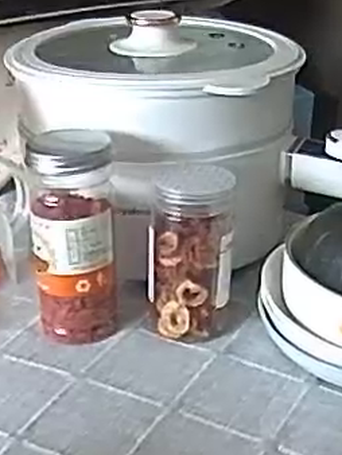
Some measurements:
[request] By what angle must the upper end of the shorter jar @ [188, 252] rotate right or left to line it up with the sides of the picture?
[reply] turn it left by 2°
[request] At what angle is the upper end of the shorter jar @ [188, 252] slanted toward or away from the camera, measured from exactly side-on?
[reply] toward by 24°
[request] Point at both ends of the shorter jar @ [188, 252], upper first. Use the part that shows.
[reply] [191, 163] and [184, 340]
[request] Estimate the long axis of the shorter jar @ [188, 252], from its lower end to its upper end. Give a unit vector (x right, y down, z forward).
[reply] [0.03, -0.92, -0.38]
